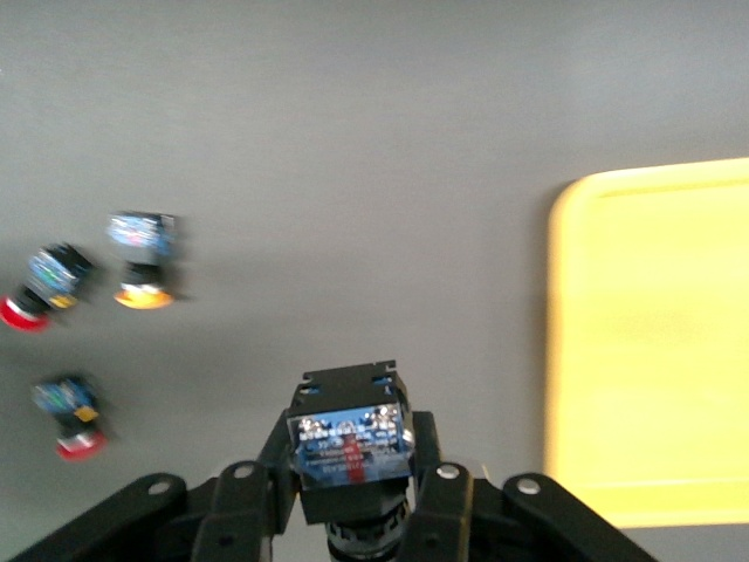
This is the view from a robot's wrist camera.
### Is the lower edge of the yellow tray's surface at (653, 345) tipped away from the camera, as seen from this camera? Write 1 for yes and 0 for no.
1

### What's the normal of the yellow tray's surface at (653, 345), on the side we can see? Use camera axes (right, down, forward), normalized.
[-0.05, 0.30, -0.95]

